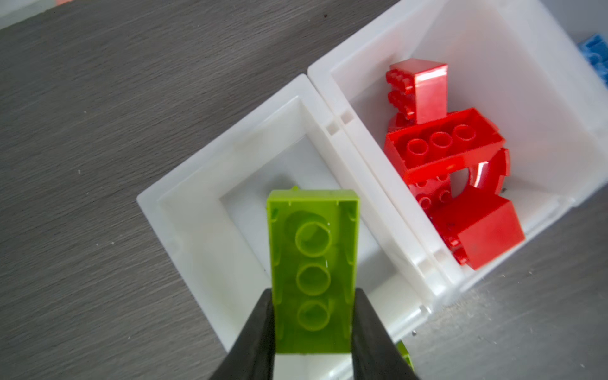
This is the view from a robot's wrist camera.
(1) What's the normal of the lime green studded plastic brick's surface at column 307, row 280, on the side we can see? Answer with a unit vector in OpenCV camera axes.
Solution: x=-0.02, y=0.16, z=-0.99
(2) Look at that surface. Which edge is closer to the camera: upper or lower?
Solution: upper
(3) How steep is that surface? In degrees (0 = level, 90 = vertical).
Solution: 10 degrees
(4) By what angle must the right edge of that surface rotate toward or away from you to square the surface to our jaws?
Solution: 0 degrees
